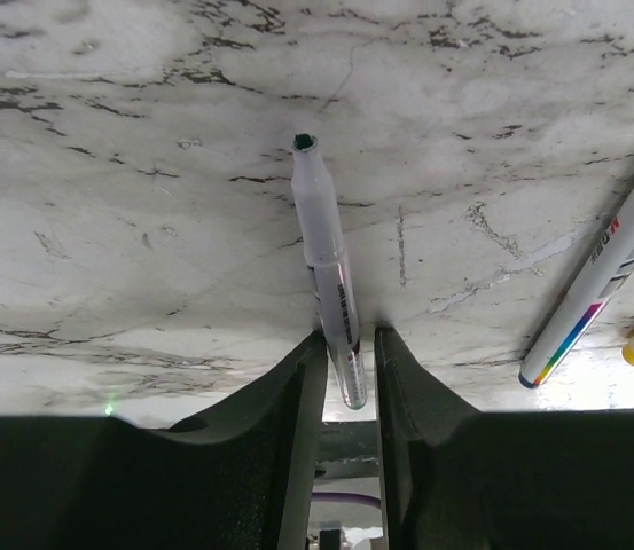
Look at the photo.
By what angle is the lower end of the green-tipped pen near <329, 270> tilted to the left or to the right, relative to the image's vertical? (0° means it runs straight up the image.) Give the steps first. Ends: lower <357, 410>; upper <301, 128>
Result: To the right by 11°.
